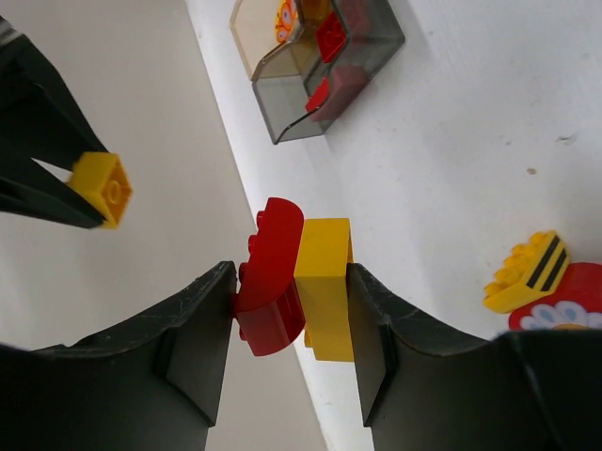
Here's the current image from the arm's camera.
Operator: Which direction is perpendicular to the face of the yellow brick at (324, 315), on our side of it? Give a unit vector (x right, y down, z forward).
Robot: x=-0.09, y=0.64, z=-0.76
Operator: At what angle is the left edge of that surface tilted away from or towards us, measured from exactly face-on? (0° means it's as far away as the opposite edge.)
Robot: 4 deg away
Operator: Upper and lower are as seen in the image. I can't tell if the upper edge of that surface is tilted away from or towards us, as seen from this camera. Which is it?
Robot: towards
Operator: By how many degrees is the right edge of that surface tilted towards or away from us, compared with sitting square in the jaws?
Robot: 5 deg towards
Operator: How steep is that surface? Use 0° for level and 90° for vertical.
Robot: 54 deg
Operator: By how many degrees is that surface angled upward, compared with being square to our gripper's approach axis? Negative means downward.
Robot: 10
